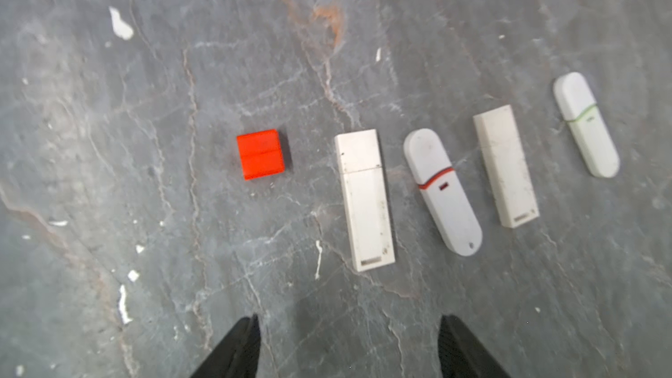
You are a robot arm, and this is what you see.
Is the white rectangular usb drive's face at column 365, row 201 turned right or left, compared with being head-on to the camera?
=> Right
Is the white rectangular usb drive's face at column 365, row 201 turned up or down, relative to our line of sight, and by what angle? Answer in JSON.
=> {"direction": "down", "degrees": 4}
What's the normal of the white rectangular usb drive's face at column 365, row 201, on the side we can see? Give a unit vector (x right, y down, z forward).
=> [0.18, 0.04, -0.98]
